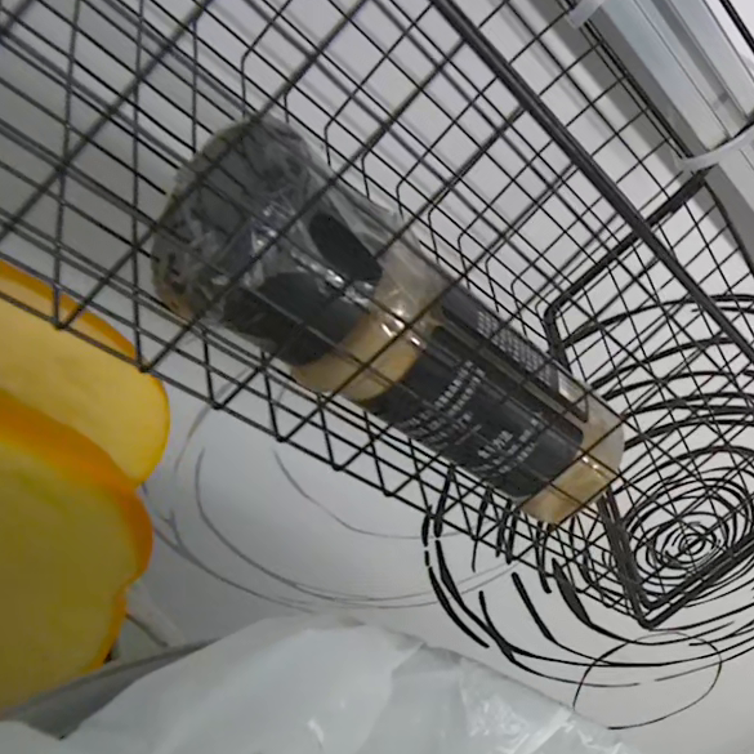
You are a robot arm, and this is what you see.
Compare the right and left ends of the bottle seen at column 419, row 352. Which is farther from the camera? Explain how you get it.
Ends: left column 177, row 179; right column 607, row 487
Axis, right to left (right, down, forward): x=-0.74, y=-0.47, z=-0.47
Result: right
